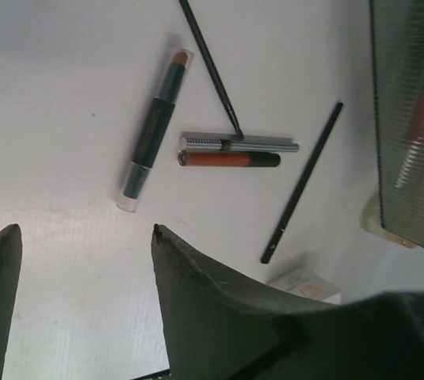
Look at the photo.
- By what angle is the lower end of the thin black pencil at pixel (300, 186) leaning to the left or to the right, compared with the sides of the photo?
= Left by 25 deg
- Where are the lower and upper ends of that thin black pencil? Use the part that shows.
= (263, 263) and (340, 101)
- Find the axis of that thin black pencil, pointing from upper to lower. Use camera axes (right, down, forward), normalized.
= [-0.36, 0.93, 0.11]
